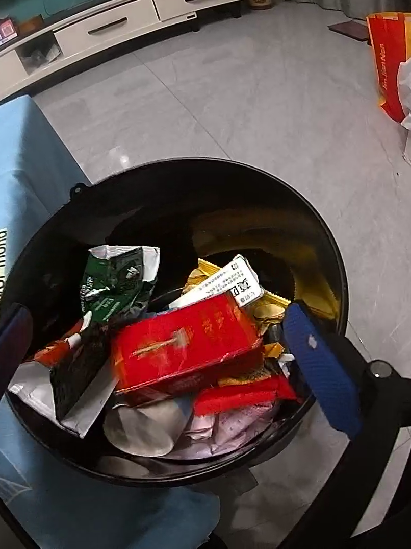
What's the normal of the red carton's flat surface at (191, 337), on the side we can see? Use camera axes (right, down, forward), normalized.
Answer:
[-0.05, -0.73, -0.68]
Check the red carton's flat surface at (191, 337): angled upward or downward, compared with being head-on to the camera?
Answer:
up
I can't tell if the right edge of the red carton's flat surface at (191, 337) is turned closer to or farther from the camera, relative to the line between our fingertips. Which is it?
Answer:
closer
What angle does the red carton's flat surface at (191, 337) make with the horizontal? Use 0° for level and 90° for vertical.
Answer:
19°
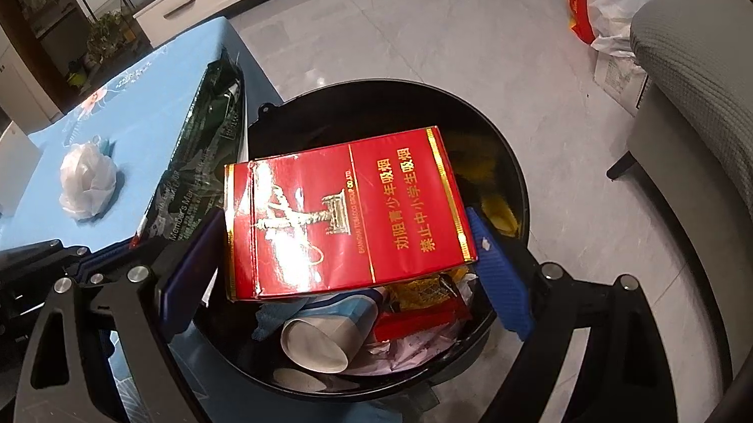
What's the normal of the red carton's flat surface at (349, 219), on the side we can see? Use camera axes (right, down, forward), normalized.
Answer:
[-0.04, -0.30, -0.95]
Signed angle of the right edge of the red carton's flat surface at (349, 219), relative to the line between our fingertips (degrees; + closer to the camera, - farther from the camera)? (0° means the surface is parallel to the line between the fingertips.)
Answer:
7
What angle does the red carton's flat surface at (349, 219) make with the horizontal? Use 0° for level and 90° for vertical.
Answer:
14°
